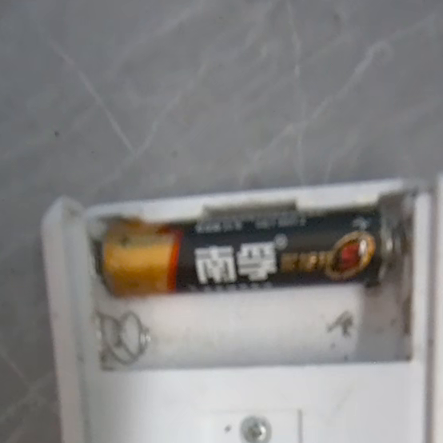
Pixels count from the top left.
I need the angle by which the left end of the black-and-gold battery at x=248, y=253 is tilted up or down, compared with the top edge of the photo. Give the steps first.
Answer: Ends: left x=97, y=264; right x=397, y=241
Result: down by 4 deg
